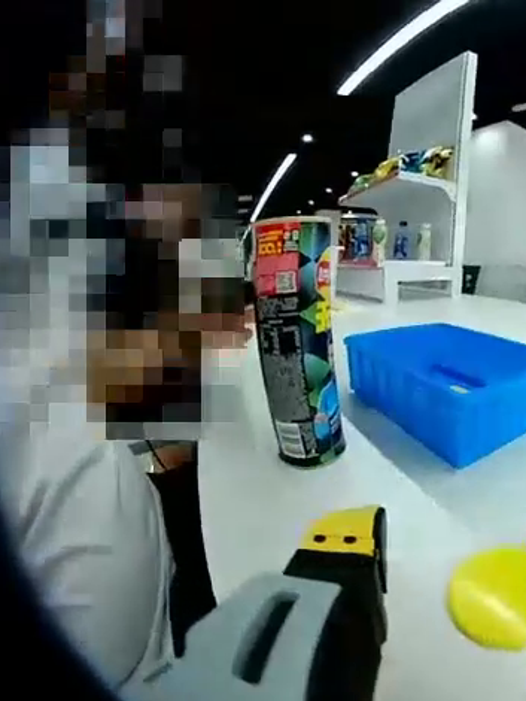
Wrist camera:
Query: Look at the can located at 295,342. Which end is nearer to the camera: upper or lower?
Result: the upper end
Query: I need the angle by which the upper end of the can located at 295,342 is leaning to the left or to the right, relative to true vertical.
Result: to the left by 1 deg
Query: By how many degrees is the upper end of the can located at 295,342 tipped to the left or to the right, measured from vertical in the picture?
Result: to the left by 6 deg
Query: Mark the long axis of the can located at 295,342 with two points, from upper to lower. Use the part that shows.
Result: 290,217 and 317,466
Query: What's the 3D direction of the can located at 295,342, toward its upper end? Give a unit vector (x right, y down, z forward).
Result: (-0.15, -0.96, -0.24)
